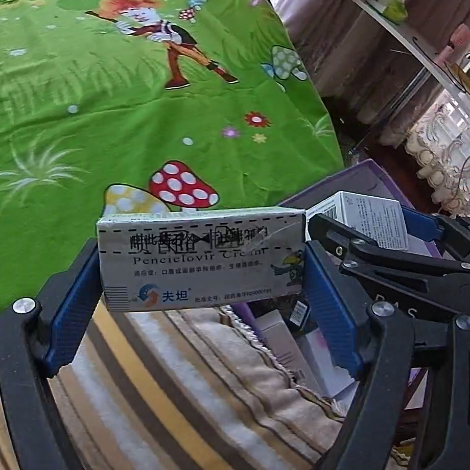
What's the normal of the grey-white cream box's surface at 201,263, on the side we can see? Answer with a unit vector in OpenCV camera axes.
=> x=0.23, y=0.18, z=-0.95
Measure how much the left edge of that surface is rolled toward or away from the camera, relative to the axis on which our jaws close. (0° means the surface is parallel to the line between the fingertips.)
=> toward by 7 deg
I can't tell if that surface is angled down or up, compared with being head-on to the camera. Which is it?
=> down
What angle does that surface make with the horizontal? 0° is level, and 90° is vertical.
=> 38 deg
